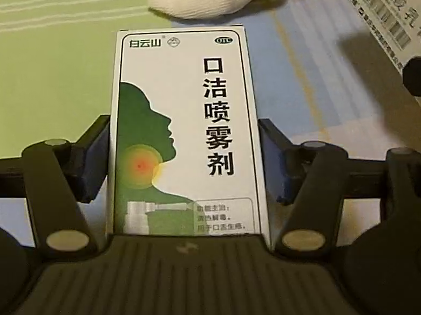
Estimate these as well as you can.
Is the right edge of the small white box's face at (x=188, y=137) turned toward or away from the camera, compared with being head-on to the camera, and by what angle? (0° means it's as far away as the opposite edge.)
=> 0°
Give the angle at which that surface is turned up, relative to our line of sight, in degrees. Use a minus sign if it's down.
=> 20
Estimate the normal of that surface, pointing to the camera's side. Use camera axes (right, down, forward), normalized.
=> [0.05, -0.30, -0.95]
